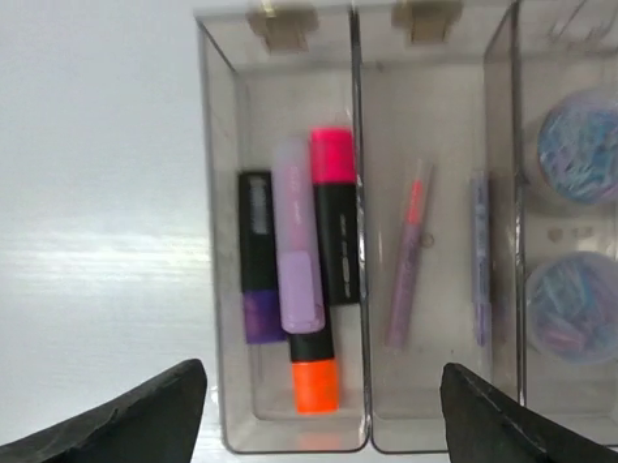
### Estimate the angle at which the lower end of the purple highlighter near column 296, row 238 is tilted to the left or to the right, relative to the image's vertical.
4 degrees right

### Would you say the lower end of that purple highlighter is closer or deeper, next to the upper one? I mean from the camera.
closer

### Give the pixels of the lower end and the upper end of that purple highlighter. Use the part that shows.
column 303, row 333 and column 289, row 137

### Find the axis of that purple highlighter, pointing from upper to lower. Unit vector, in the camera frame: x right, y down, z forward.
x=0.07, y=0.96, z=-0.26

